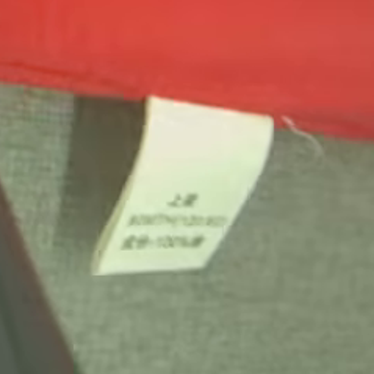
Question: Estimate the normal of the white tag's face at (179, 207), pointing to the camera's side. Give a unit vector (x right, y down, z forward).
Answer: [0.63, 0.46, -0.62]

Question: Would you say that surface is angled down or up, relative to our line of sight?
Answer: Down

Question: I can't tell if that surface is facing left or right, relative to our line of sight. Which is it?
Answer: Right

